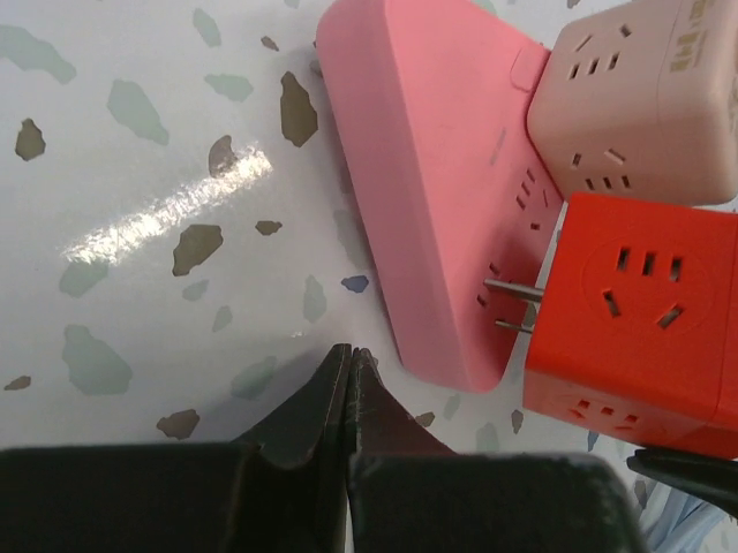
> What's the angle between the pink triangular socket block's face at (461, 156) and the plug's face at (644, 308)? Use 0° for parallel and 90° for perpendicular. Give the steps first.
Normal (right, down, forward): x=0.65, y=0.05, z=-0.75
Other normal: x=-0.26, y=-0.45, z=-0.85
Result: 63 degrees
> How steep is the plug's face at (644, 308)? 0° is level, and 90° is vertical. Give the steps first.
Normal (right, down, forward): x=-0.26, y=-0.45, z=-0.85
Up: x=0.54, y=-0.04, z=-0.84
Result: 53 degrees
